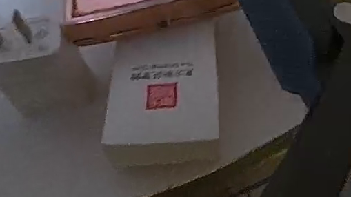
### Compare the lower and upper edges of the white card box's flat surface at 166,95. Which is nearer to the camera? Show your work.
Normal (right, down, forward): x=-0.16, y=-0.42, z=-0.90
Result: Lower.

